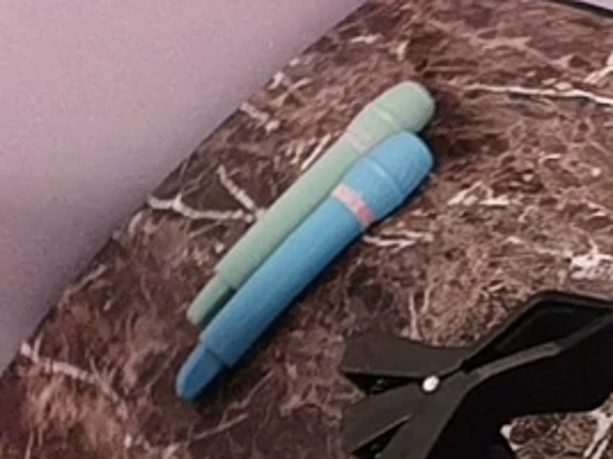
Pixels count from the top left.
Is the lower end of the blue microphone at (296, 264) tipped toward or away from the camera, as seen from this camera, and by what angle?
7 deg toward the camera
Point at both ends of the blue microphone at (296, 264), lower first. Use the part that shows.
(179, 395) and (424, 143)
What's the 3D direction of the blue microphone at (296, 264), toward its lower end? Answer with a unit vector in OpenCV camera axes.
(-0.71, 0.69, -0.16)
